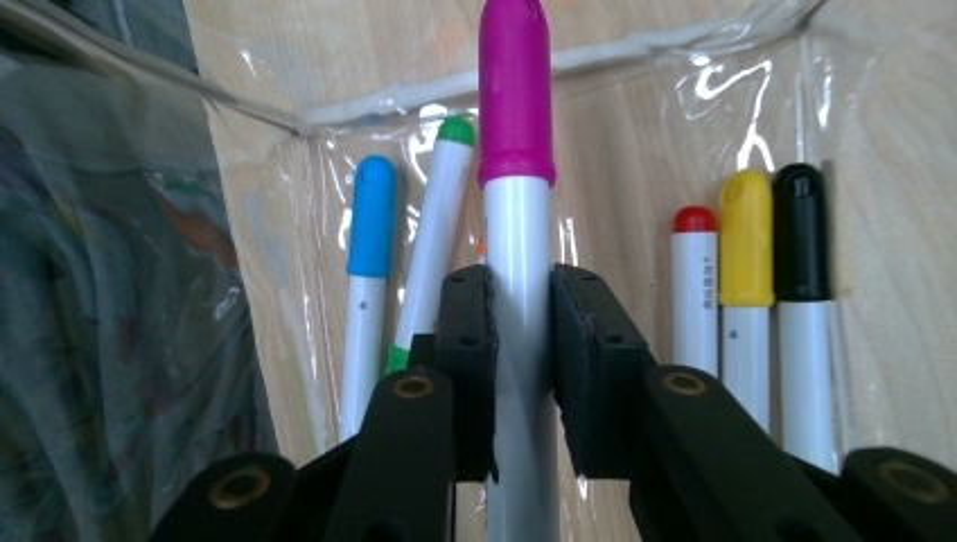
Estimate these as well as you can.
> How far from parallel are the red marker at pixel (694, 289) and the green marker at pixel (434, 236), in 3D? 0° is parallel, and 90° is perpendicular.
13°.
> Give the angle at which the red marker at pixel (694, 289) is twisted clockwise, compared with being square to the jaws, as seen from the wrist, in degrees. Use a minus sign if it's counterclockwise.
-1
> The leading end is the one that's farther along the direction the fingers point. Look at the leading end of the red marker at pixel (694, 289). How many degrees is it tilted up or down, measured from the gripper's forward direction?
73° up.
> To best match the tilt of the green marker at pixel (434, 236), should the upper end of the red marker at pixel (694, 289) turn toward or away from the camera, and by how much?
Turn it 3° away from the camera.
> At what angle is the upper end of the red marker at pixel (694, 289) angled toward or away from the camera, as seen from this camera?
3° toward.
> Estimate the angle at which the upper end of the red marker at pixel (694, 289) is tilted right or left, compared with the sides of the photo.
0°.
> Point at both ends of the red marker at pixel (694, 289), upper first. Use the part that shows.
(693, 206) and (694, 372)
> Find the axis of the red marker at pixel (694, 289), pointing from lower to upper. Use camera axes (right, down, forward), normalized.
(-0.01, -1.00, -0.01)
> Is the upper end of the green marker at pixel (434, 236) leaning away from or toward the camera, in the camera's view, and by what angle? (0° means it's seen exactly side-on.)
0°.
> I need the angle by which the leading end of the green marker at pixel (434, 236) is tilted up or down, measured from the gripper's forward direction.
75° up.
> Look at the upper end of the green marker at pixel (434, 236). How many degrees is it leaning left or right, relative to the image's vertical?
12° right.
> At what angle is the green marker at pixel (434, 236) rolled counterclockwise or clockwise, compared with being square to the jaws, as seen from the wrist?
12° clockwise.
